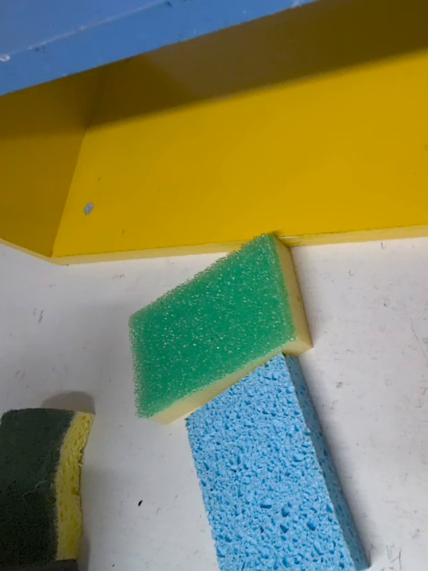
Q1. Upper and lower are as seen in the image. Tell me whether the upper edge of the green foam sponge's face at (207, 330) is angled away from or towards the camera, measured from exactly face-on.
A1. Away

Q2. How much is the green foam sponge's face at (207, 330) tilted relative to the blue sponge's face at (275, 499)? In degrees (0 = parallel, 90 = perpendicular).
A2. 1 deg

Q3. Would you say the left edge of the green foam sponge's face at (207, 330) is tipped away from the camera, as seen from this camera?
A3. Yes

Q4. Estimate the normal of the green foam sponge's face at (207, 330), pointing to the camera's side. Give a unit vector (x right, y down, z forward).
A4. (-0.70, -0.33, -0.63)

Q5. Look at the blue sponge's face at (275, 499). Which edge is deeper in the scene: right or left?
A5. Left

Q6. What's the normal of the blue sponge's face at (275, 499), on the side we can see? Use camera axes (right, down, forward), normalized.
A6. (-0.71, -0.34, -0.62)

